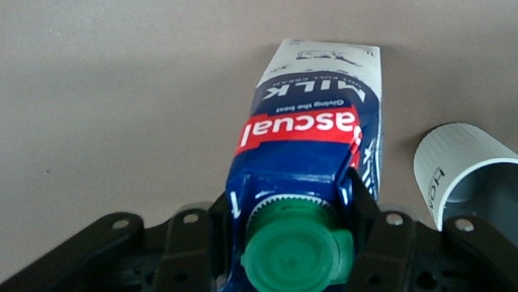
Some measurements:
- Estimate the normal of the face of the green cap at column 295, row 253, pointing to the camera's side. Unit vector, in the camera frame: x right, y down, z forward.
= x=-0.11, y=0.29, z=-0.95
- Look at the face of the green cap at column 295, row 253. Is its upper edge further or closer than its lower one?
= closer
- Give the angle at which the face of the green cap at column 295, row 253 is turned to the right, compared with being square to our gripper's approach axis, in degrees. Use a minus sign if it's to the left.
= 3
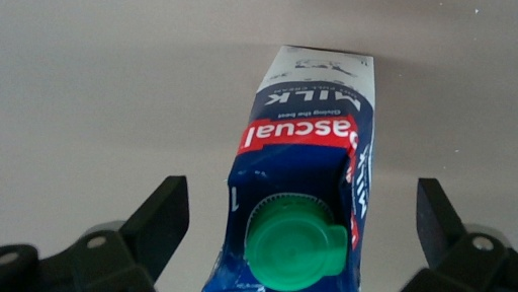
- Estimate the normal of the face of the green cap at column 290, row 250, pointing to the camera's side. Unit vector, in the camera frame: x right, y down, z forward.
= x=-0.02, y=0.37, z=-0.93
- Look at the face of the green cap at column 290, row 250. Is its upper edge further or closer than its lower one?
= closer
